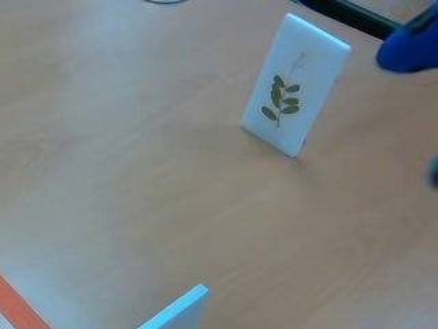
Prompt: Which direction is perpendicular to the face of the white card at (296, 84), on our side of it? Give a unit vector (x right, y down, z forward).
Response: x=-0.68, y=0.18, z=-0.71

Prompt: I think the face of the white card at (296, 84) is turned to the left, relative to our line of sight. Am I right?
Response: yep

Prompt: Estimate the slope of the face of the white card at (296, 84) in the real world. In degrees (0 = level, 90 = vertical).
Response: 85 degrees

